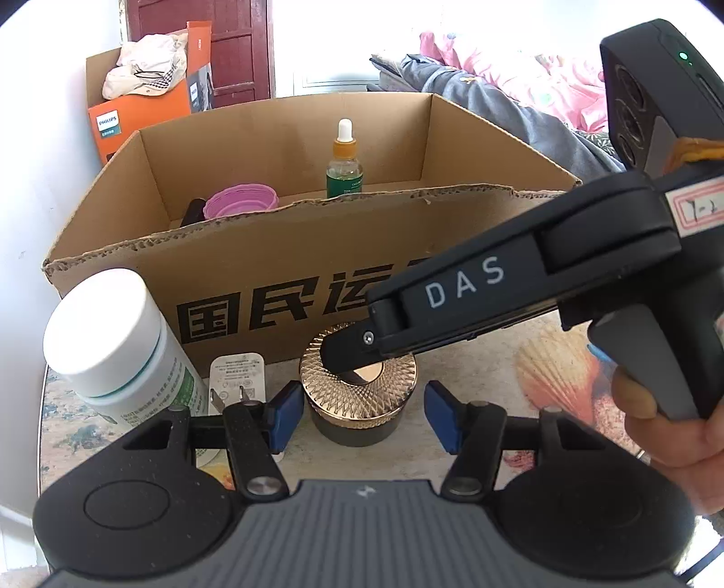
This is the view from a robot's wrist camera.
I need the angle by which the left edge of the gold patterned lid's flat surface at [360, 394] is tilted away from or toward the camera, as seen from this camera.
Toward by 2°.
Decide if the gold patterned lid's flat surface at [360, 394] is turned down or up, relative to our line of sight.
Up.
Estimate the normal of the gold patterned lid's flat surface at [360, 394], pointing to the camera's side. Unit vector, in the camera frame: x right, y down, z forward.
[0.03, -0.67, -0.74]
